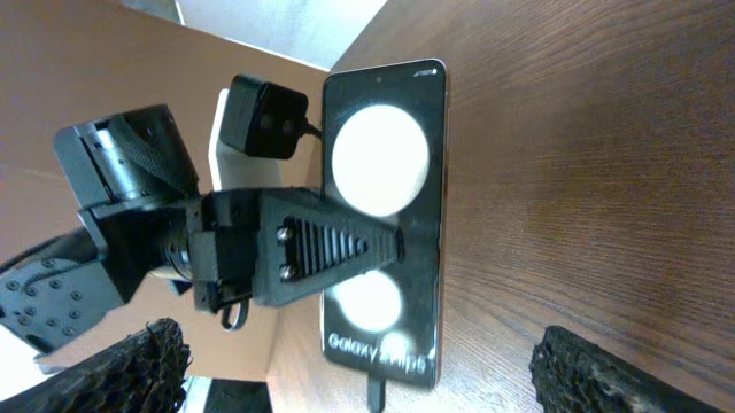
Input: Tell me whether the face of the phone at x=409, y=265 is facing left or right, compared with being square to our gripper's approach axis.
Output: Left.
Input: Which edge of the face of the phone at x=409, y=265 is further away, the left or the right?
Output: The left edge.
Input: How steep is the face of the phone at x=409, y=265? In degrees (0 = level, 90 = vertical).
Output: 39 degrees.
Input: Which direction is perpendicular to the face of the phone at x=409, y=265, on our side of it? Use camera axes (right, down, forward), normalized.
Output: (-0.53, 0.01, -0.84)
